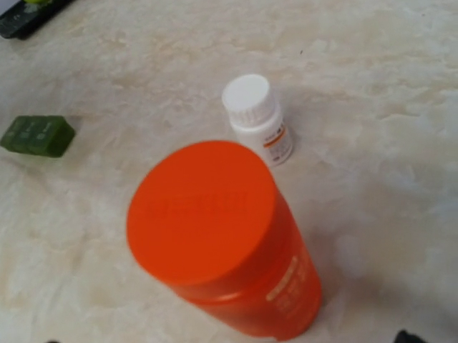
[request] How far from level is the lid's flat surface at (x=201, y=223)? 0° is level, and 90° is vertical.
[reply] 1 deg.
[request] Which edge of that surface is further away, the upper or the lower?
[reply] The upper edge.
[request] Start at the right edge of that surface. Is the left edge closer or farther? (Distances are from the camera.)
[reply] Farther.
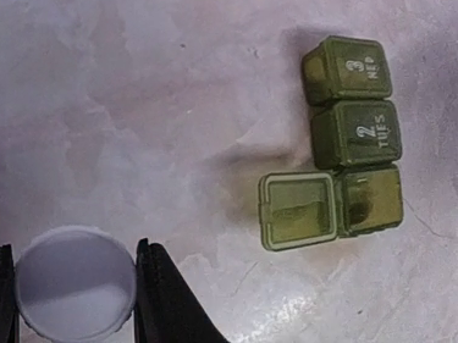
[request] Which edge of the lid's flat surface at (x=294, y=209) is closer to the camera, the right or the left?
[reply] The left edge.
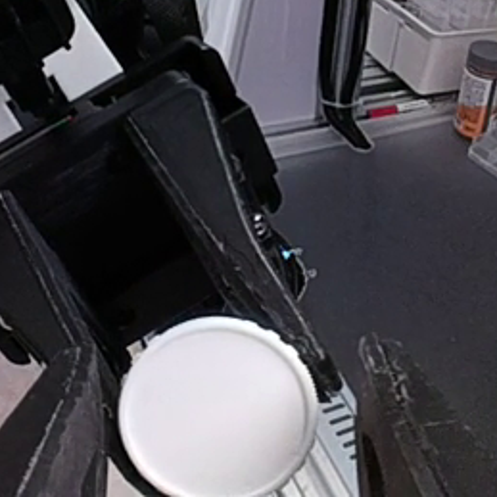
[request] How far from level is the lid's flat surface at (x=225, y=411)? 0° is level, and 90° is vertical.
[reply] 33 deg.
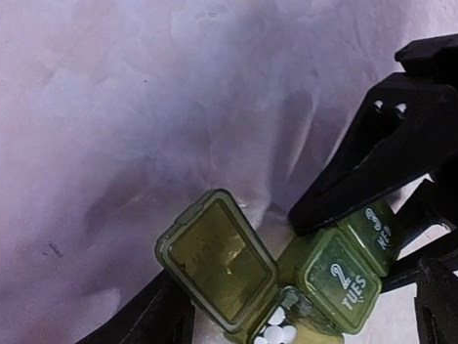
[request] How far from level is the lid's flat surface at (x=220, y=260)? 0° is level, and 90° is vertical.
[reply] 10 deg.
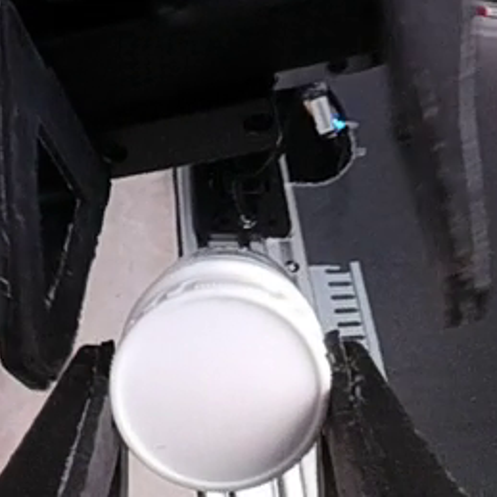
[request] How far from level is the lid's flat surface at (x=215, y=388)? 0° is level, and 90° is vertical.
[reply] 38 deg.
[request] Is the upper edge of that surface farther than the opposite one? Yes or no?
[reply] No.
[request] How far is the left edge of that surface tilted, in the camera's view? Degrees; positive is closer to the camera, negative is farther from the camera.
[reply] 0
